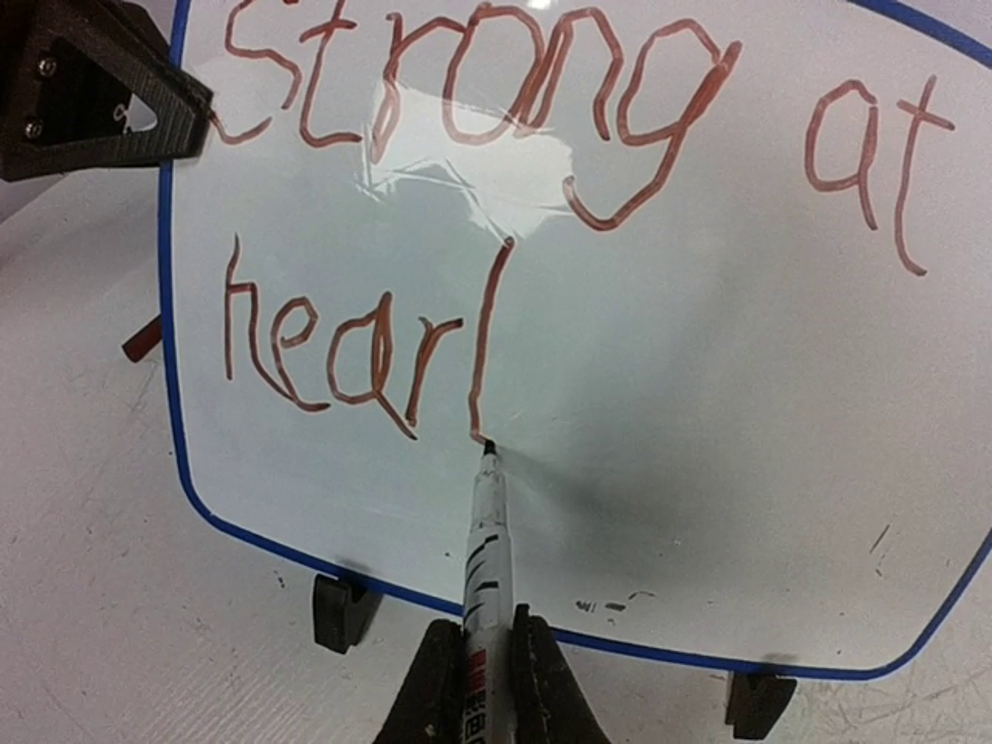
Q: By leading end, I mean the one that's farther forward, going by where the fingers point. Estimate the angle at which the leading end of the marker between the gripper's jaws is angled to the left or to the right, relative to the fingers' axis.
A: 1 degree to the right
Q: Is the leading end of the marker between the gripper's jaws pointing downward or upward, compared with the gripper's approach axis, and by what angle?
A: 2 degrees downward
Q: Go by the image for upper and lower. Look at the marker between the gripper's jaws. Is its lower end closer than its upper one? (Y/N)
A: Y
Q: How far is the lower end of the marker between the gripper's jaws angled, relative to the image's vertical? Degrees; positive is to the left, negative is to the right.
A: 0
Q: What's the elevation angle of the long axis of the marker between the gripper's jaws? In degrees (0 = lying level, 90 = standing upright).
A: 28 degrees
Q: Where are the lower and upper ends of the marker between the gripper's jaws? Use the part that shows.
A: (487,743) and (488,440)
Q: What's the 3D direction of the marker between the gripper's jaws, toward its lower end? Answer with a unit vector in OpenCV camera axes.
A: [0.01, 0.41, -0.91]
